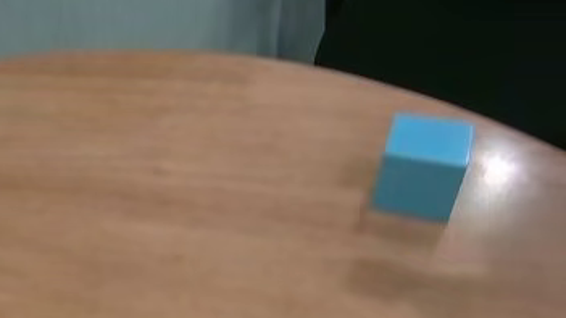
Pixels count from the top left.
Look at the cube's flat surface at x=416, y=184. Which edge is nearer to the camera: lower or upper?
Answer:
upper
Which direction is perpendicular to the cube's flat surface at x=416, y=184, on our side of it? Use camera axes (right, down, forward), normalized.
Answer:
x=-0.22, y=0.60, z=-0.77
